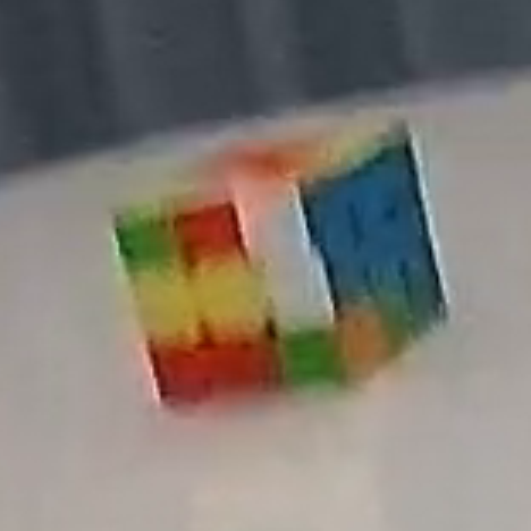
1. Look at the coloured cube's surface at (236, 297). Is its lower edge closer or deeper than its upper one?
Deeper.
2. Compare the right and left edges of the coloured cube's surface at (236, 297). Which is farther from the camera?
The left edge.
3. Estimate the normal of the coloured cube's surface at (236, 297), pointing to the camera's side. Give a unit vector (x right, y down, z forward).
[-0.42, 0.22, -0.88]
